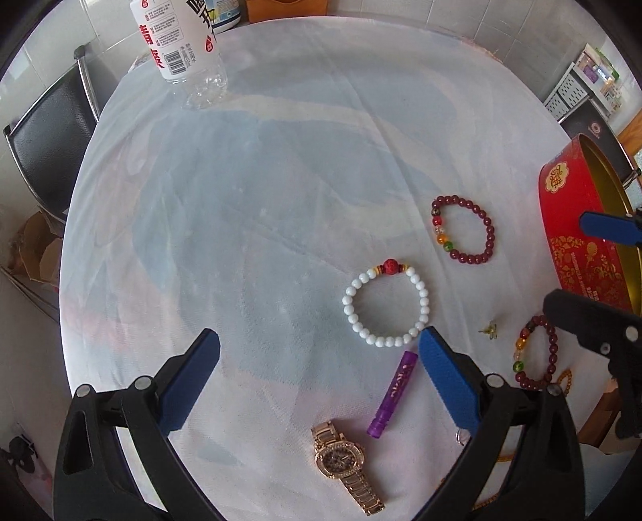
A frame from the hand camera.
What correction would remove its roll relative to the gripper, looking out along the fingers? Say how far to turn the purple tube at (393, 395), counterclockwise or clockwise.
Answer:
turn it counterclockwise by 28°
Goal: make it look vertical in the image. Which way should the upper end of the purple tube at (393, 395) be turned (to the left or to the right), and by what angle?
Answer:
turn it to the left by 25°
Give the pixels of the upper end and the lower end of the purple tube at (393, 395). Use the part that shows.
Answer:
(412, 352) and (372, 437)
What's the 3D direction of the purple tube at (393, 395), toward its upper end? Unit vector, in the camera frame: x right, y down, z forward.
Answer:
(0.41, -0.87, 0.28)
